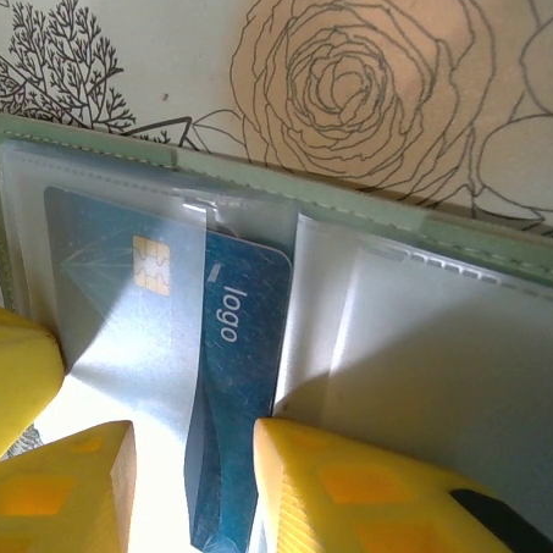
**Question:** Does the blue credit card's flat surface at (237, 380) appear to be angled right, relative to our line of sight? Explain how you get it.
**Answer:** Normal (right, down, forward): (-0.38, 0.38, -0.84)
Result: no

